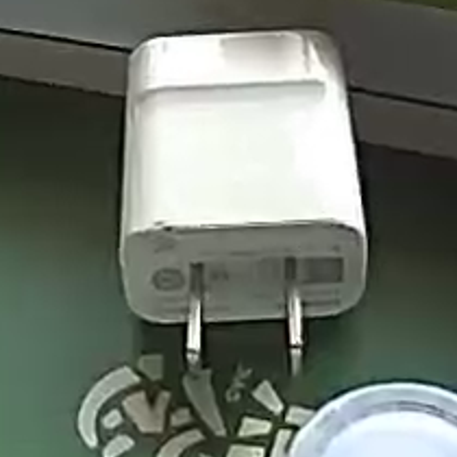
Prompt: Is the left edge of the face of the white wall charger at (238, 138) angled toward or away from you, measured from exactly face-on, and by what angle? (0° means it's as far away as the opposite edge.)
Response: 2 deg away

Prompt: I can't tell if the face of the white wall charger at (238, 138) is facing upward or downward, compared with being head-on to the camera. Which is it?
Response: Up

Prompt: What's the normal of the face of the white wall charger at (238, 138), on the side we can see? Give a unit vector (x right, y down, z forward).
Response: [-0.03, -0.66, -0.75]

